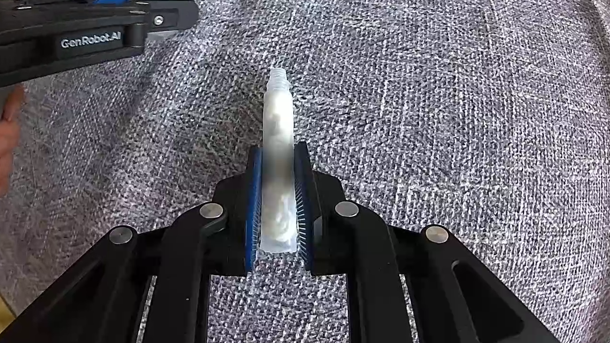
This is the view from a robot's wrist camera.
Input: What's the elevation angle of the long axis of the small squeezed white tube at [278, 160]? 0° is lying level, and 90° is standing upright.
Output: 0 degrees.
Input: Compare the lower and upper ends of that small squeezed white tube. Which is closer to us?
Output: Lower.
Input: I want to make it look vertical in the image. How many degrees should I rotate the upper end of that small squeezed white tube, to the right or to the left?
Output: Turn it 1 degree right.
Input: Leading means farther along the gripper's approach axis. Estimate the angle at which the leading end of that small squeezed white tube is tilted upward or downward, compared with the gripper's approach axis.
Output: 43 degrees up.
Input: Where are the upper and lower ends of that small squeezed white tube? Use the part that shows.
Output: [276, 68] and [279, 252]
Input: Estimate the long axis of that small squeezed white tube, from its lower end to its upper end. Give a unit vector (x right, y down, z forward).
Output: x=-0.05, y=-0.97, z=0.25
